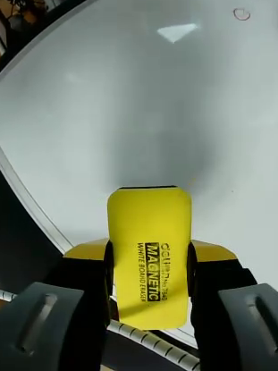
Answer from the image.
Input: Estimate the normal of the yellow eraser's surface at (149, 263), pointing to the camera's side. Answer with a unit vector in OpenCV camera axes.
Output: (-0.05, 0.00, -1.00)
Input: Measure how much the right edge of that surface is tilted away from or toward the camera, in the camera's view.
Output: 0 degrees
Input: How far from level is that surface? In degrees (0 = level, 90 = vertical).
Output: 5 degrees
